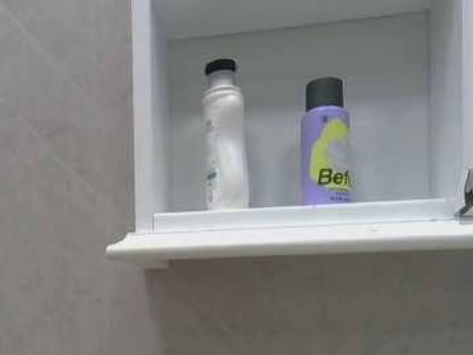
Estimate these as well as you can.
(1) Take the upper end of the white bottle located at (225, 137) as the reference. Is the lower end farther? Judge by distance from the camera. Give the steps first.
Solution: Ends: lower (227, 209); upper (222, 59)
Axis, upper to lower (right, down, forward): x=0.05, y=0.96, z=-0.28
Result: No
